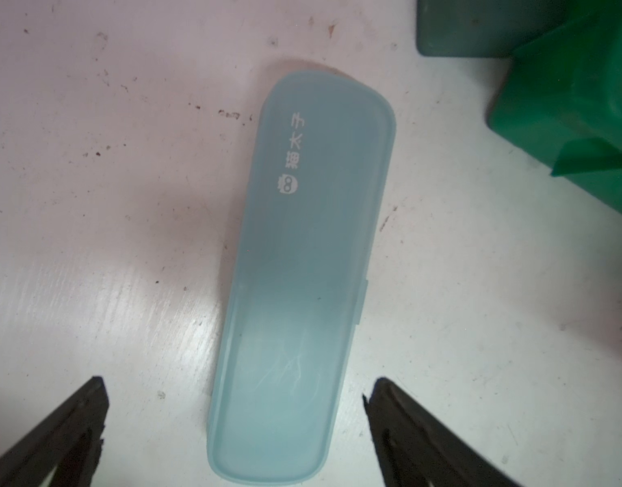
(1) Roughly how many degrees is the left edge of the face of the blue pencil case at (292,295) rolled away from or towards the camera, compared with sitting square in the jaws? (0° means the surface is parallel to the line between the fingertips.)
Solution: 6° towards
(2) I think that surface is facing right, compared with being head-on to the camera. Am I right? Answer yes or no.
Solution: yes
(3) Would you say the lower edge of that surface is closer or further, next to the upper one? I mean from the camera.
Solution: further
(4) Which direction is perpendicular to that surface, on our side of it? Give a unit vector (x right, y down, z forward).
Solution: [0.35, 0.14, -0.92]
